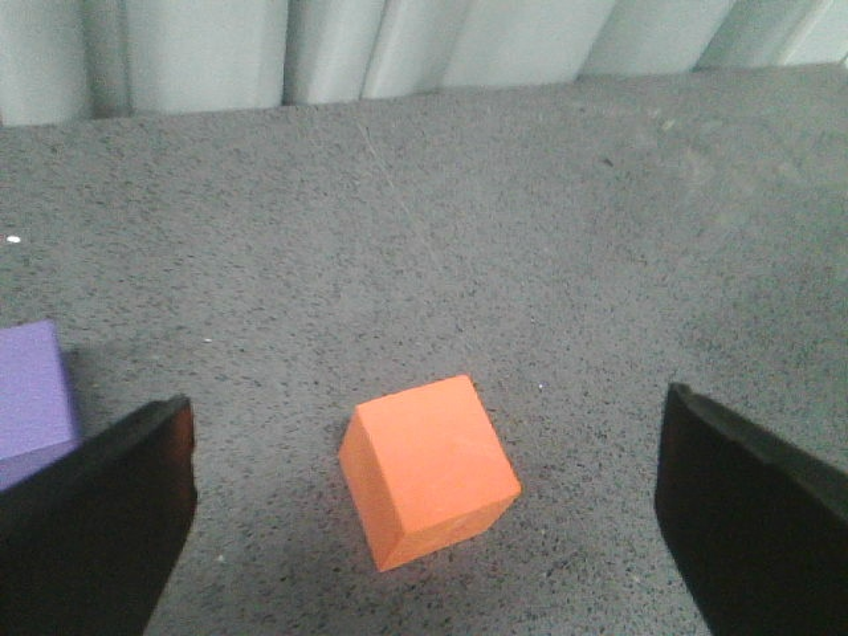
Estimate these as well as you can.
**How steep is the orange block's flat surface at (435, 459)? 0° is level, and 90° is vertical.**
1 deg

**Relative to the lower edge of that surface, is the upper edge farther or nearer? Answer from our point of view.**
farther

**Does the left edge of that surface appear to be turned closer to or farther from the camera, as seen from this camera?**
closer

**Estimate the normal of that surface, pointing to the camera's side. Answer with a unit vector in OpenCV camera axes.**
[0.25, -0.58, -0.77]

